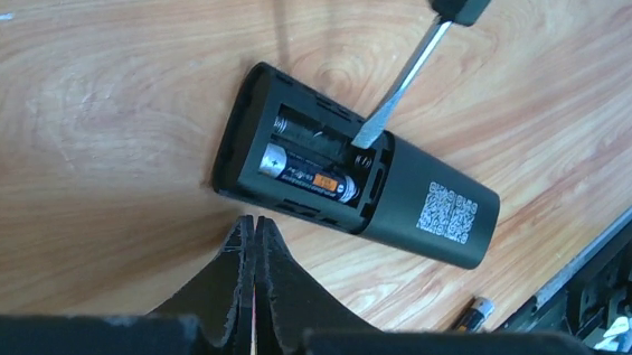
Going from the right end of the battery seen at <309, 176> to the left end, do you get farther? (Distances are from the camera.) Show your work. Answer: Ends: left <263, 157>; right <356, 195>
Axis, right to left (right, down, forward): [-0.66, -0.27, -0.70]
Result: nope
